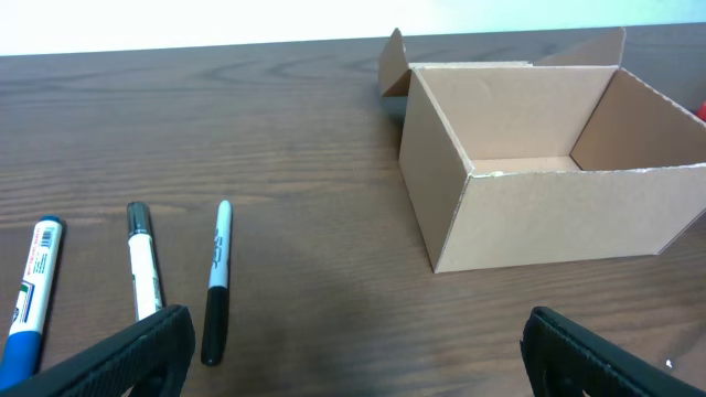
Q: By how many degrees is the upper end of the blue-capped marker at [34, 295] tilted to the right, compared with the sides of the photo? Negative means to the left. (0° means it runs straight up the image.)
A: 10
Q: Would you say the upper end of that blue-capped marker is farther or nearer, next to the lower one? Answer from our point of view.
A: farther
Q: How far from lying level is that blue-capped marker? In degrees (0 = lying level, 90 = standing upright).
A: 2 degrees
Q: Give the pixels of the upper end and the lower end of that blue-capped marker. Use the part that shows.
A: [48, 215] and [17, 386]
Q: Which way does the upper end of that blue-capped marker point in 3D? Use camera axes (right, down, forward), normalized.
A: [-0.40, -0.68, 0.62]
